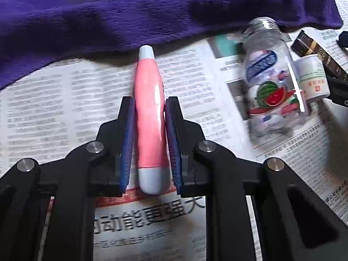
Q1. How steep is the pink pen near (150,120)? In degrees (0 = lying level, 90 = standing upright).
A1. 2 degrees

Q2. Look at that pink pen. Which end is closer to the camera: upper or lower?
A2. The lower end

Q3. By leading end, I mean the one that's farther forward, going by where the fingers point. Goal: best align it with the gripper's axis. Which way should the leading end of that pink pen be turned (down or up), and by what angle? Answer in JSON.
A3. {"turn": "down", "degrees": 40}

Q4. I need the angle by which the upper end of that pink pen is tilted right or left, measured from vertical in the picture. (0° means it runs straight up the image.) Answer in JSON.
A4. {"direction": "left", "degrees": 4}

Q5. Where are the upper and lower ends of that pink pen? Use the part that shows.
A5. (145,45) and (156,194)

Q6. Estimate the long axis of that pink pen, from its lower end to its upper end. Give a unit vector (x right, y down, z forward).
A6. (-0.11, -0.97, 0.22)

